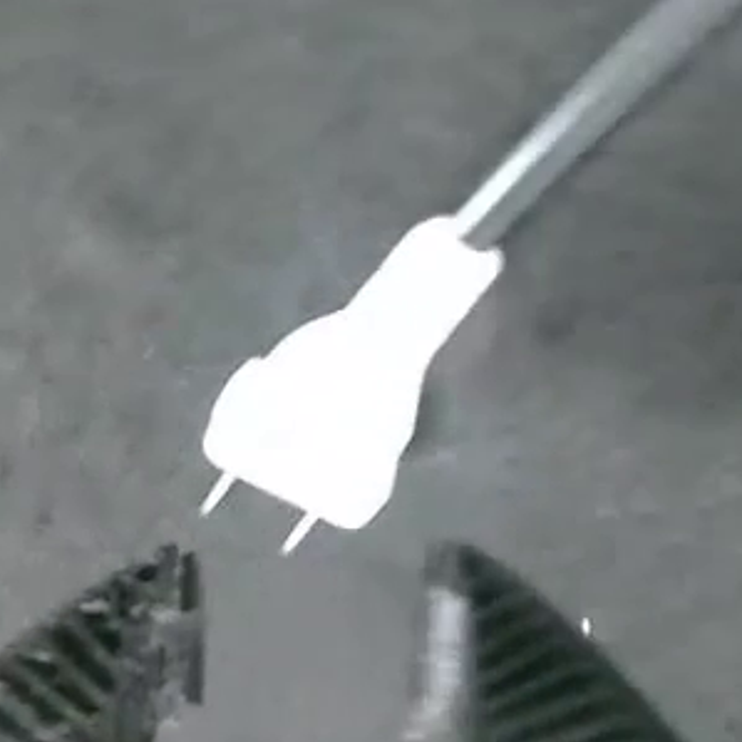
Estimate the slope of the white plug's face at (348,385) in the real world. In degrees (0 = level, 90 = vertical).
0°
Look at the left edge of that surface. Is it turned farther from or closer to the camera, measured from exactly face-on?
Farther
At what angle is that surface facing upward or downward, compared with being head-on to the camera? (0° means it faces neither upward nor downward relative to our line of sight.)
Down by 40°
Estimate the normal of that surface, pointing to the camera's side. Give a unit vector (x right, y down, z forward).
[-0.11, 0.62, -0.77]
